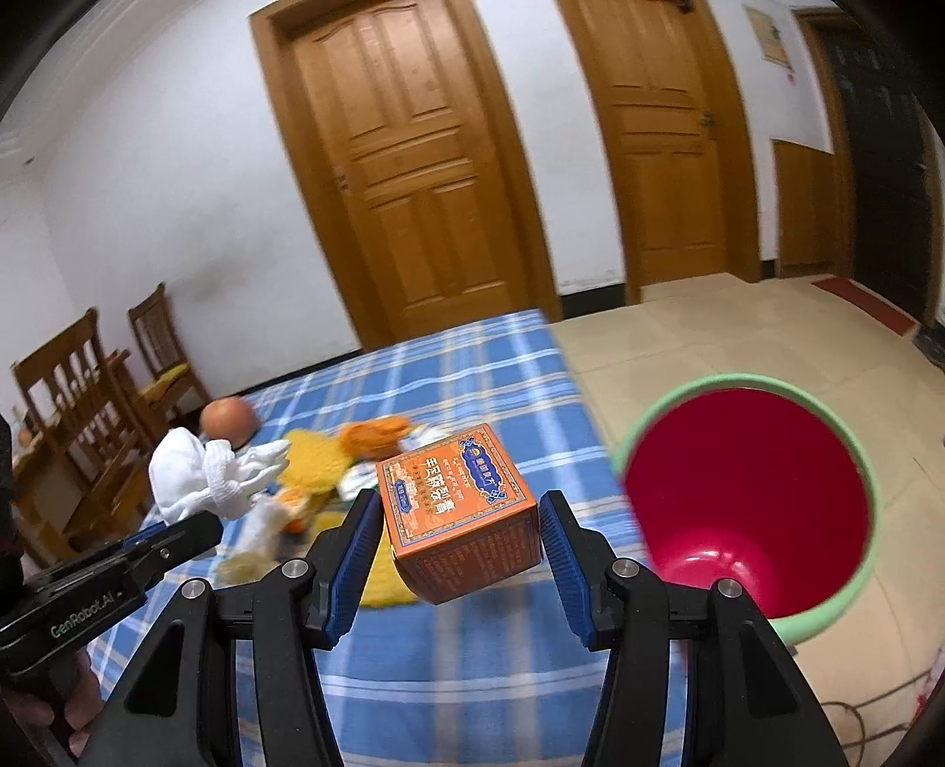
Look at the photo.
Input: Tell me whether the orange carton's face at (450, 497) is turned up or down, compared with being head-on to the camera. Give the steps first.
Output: Normal (right, down, forward): (-0.16, -0.74, -0.65)
Result: up
